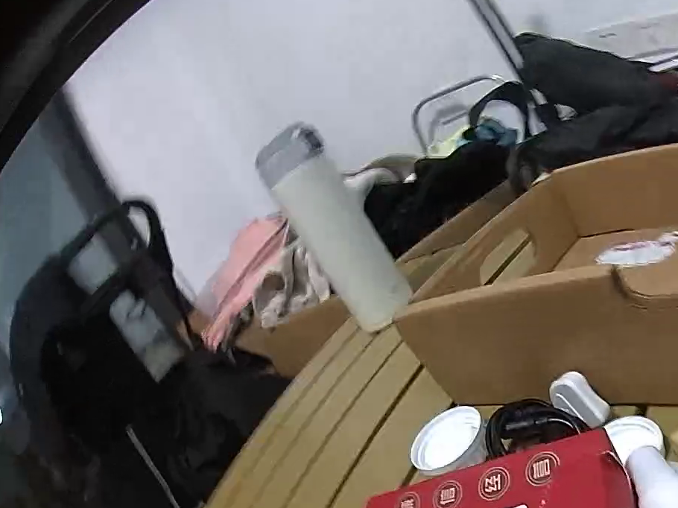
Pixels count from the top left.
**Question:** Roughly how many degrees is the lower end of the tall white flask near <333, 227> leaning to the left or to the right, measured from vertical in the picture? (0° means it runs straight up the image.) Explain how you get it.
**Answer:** Ends: lower <393, 322>; upper <277, 134>
Result: right by 32°

